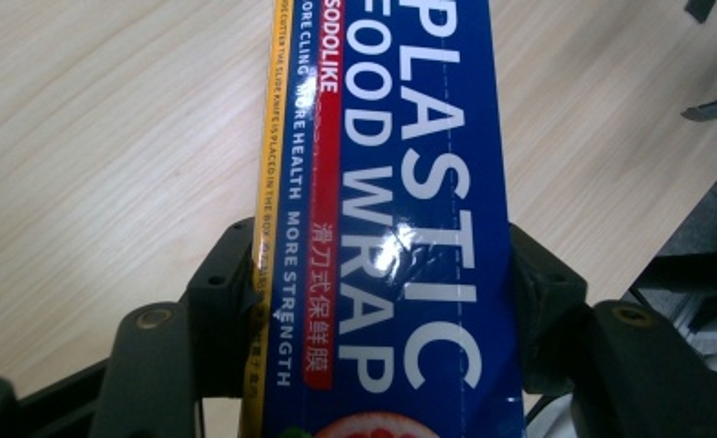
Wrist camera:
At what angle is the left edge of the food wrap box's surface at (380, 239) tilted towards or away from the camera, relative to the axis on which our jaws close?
Towards by 3°
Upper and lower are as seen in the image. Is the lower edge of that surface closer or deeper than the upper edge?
Closer
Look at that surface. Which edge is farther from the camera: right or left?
Right
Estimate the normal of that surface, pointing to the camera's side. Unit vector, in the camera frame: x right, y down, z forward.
x=0.12, y=-0.29, z=-0.95
